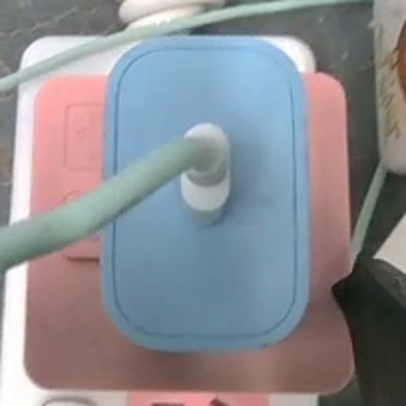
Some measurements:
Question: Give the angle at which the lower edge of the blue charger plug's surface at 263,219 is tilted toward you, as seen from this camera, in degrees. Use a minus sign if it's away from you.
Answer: 7

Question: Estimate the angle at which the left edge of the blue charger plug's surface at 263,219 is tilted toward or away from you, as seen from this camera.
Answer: Toward me by 5 degrees.

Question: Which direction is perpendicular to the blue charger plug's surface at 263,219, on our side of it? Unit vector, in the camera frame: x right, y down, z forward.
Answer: x=0.02, y=-0.14, z=-0.99

